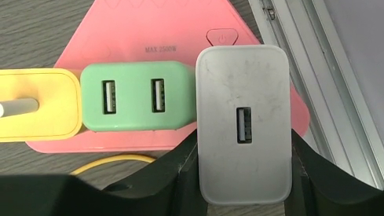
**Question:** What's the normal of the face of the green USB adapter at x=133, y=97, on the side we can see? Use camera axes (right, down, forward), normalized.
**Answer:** (-0.17, 0.01, -0.99)

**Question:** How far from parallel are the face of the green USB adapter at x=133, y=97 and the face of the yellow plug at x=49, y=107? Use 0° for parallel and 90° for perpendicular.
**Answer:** 3 degrees

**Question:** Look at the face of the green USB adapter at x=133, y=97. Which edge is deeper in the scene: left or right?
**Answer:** the left edge

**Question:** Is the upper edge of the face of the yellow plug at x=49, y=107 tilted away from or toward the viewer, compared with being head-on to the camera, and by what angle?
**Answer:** 4 degrees toward the viewer

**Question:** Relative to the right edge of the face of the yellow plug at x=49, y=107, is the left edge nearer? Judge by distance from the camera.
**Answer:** no

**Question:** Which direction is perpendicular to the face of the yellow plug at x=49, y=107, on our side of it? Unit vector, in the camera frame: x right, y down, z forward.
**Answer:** (-0.18, 0.07, -0.98)

